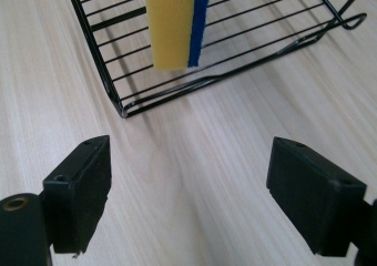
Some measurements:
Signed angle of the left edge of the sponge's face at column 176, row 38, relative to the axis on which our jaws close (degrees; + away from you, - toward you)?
-3
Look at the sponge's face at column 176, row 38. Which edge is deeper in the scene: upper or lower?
lower
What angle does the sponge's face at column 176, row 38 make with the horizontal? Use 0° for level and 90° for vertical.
90°
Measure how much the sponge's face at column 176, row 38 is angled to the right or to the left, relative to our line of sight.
right by 5°
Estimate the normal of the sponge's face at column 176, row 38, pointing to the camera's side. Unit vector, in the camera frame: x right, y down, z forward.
(0.07, 0.94, -0.33)
